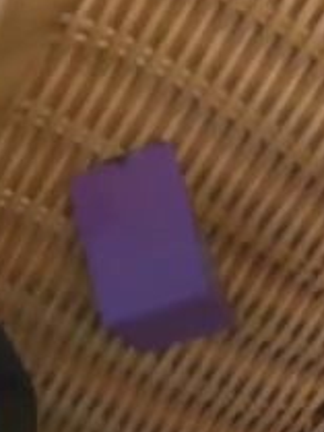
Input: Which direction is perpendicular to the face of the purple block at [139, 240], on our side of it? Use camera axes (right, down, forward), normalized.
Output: x=-0.28, y=-0.26, z=-0.92
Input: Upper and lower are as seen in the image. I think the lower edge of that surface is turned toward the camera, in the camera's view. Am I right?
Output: yes
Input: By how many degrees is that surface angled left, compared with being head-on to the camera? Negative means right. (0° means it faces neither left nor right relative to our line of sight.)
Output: 18
